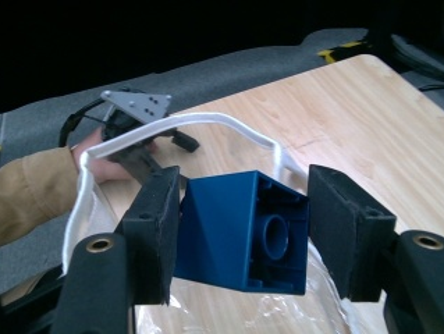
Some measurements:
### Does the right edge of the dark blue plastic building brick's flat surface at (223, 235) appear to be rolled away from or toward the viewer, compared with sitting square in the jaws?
toward

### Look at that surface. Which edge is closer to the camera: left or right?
right

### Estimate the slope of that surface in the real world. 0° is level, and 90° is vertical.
35°

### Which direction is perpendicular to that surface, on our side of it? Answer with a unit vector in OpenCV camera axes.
x=-0.59, y=-0.28, z=-0.76

